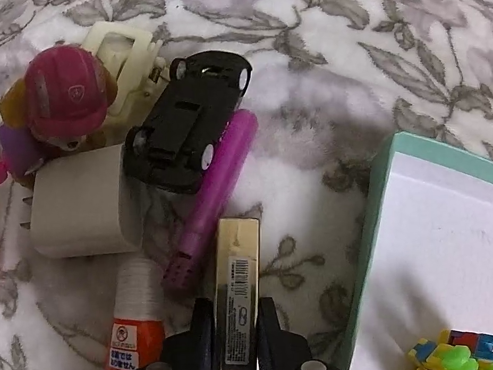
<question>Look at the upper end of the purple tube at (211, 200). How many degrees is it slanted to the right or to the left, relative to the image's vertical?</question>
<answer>right by 23°</answer>
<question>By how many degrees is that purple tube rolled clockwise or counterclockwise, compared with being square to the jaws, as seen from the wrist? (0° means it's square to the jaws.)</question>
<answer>CW by 24°</answer>
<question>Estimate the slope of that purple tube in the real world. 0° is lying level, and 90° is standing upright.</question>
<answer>0°</answer>
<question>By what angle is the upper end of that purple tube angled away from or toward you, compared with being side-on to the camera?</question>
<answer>away by 16°</answer>
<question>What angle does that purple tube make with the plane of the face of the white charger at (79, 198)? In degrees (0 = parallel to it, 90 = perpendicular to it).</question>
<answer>1°</answer>
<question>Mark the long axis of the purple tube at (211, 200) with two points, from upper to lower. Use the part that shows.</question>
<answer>(250, 111) and (174, 289)</answer>
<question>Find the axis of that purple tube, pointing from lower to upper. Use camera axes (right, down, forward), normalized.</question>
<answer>x=0.35, y=-0.87, z=0.34</answer>
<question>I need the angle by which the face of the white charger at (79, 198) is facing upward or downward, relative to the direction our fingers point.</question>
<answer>up by 29°</answer>
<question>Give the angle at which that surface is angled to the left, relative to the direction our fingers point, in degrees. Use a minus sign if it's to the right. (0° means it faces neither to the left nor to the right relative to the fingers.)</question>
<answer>6</answer>
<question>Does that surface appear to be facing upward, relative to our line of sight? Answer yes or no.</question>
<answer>yes</answer>
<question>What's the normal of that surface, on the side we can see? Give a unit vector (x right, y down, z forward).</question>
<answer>x=-0.04, y=-0.36, z=-0.93</answer>
